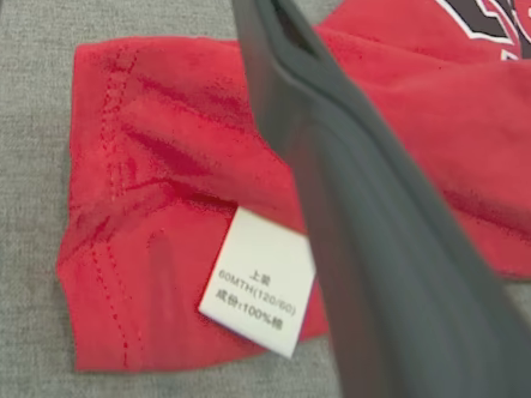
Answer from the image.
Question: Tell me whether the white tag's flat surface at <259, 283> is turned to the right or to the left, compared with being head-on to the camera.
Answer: To the right.

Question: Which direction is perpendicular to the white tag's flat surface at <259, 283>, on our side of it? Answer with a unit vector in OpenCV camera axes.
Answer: x=0.23, y=-0.25, z=-0.94

